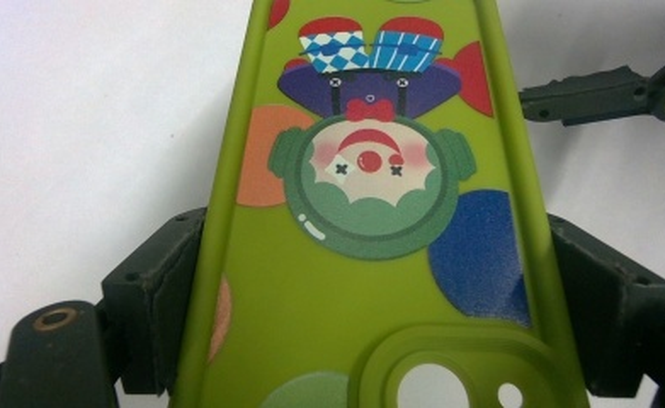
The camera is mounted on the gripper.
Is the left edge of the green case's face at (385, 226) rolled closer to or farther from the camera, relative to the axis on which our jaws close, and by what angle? Farther by 3 deg
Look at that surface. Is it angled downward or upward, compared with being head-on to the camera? Up
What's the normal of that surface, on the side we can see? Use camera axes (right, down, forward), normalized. (-0.04, -0.45, -0.89)
